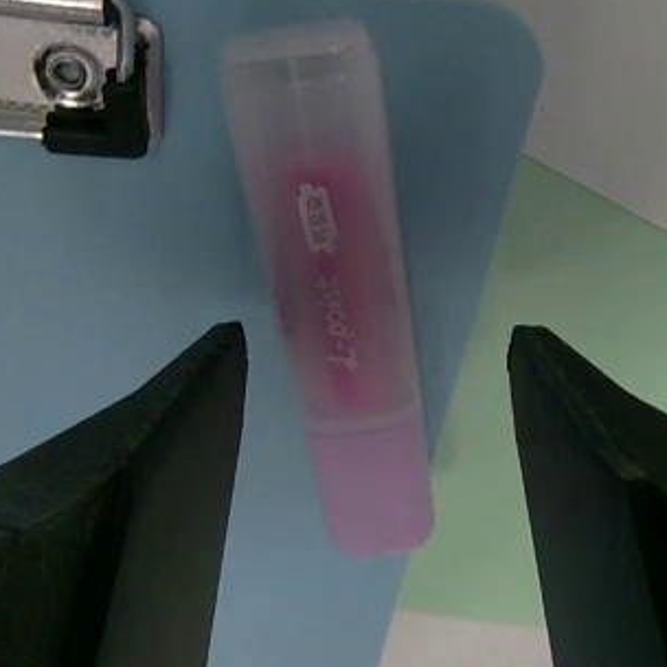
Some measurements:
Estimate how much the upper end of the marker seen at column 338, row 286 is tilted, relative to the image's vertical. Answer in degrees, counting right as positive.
-10
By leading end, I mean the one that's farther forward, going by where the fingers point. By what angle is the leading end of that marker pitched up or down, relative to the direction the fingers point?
71° up
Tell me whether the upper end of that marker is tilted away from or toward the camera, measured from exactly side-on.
toward
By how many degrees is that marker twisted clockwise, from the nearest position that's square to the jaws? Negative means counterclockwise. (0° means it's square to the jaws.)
-7
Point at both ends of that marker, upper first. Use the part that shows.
column 294, row 26 and column 385, row 557
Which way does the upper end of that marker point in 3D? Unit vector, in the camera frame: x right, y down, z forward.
(-0.15, -0.79, -0.59)
